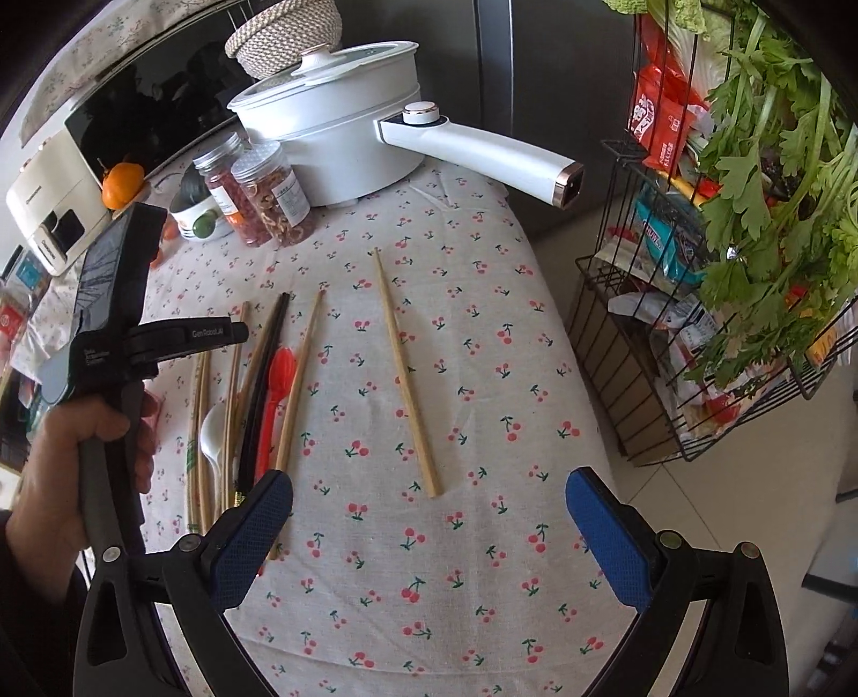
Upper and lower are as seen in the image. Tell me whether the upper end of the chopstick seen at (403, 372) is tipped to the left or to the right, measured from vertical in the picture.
left
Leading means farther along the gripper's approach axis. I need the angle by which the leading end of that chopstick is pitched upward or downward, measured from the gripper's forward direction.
48 deg up
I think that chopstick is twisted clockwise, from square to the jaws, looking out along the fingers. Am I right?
no
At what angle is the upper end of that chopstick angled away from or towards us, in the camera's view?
34 deg away
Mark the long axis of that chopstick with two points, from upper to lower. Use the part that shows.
(374, 248) and (434, 496)
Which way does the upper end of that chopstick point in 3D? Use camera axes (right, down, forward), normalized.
[-0.24, -0.82, 0.52]
